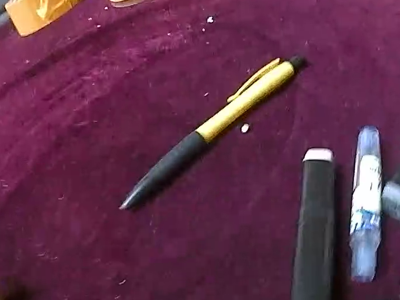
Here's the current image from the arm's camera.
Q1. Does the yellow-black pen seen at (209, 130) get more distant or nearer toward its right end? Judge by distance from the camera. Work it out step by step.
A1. Ends: right (301, 54); left (124, 212)
Axis, left to right (right, down, forward): (0.71, -0.65, 0.28)
Result: More distant.

